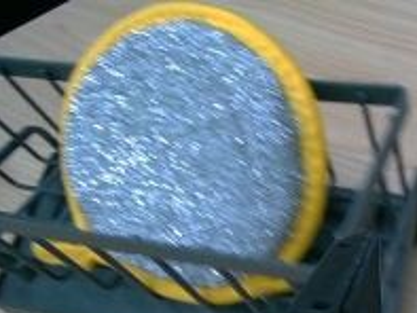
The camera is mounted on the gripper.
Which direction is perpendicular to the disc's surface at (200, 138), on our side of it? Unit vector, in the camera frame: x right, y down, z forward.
x=-0.61, y=-0.12, z=-0.78
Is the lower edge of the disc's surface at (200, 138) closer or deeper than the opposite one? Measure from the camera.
closer
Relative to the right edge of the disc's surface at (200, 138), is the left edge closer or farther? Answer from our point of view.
farther
